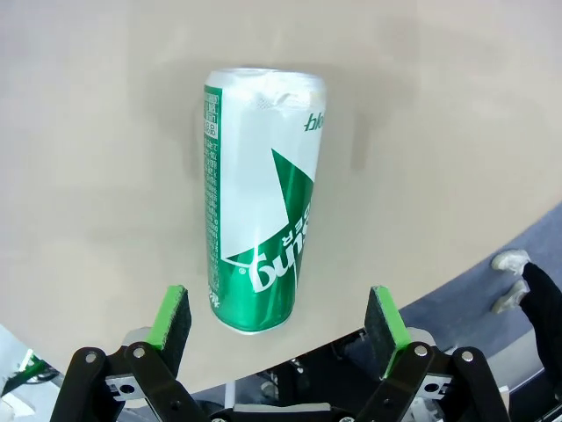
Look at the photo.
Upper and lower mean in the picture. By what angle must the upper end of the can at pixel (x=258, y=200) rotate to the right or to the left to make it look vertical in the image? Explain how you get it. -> Ends: upper (x=266, y=68); lower (x=253, y=332)
Result: turn it to the left by 3°
